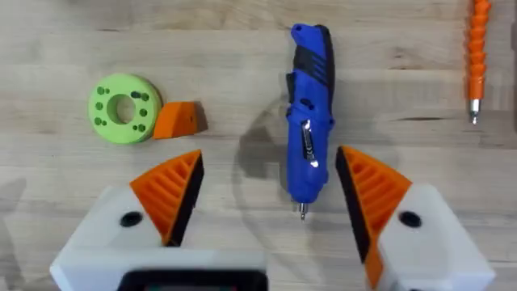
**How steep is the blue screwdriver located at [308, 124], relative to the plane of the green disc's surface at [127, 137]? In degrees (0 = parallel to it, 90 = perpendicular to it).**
3°

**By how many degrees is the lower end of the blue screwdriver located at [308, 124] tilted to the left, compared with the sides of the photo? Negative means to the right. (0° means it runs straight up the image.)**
4

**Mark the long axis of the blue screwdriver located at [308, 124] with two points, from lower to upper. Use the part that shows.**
[303, 220] and [315, 23]

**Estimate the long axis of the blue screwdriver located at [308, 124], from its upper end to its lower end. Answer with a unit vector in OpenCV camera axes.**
(-0.06, 1.00, 0.05)

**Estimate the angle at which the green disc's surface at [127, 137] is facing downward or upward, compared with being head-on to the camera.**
5° downward

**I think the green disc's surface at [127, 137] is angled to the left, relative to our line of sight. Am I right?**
Yes

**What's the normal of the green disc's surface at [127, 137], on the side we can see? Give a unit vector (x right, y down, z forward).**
(-0.10, 0.10, -0.99)

